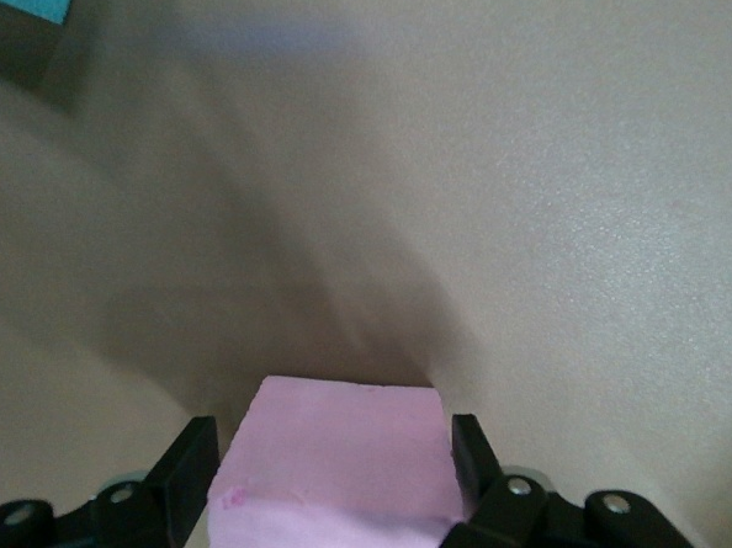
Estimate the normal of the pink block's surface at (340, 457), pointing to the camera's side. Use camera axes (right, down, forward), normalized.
[0.04, -0.95, -0.31]
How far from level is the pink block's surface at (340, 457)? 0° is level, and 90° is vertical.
87°
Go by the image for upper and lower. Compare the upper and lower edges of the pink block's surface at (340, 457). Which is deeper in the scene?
upper
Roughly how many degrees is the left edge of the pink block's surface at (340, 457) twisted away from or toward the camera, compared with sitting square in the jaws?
toward by 3°
